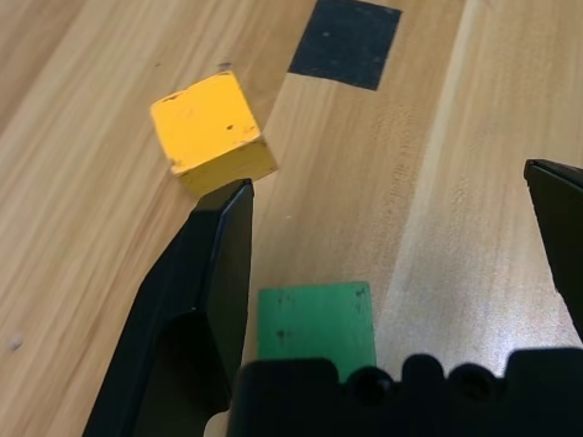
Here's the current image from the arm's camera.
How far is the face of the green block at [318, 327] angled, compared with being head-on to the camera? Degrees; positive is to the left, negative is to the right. 6
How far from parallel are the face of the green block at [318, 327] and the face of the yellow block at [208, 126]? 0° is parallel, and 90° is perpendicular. 1 degree
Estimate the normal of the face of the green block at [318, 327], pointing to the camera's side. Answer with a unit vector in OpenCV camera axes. (-0.16, -0.30, -0.94)
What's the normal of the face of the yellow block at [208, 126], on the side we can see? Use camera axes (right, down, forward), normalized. (-0.17, -0.29, -0.94)
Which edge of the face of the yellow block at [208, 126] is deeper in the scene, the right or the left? Left
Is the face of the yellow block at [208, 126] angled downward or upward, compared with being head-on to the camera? Up
